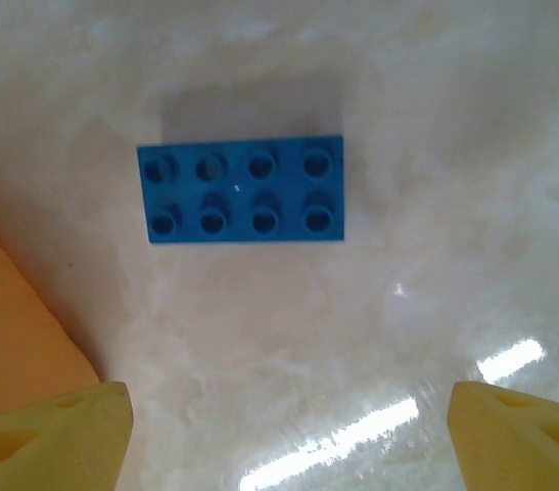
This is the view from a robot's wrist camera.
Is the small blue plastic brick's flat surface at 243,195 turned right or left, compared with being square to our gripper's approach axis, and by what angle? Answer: 7° left.
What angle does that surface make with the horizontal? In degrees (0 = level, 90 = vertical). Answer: 2°.
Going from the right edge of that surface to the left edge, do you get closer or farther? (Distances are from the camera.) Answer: Farther.
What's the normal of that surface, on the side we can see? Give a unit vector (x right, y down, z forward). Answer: [-0.13, 0.22, -0.97]
